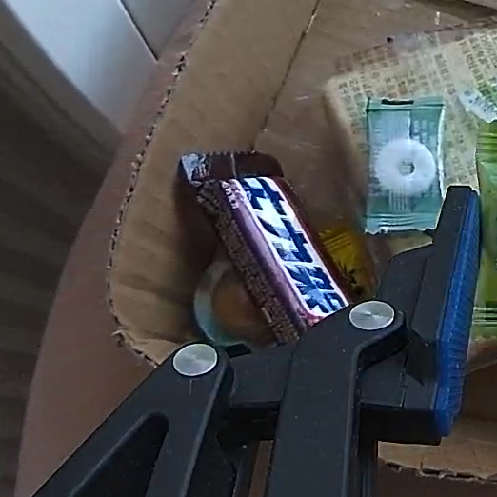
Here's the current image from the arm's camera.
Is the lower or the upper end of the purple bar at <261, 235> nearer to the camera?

lower

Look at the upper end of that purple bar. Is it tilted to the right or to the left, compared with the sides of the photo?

left

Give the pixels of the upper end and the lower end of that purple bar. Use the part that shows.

<208, 141> and <320, 325>

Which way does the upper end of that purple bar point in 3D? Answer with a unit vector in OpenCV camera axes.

[-0.48, -0.82, 0.30]

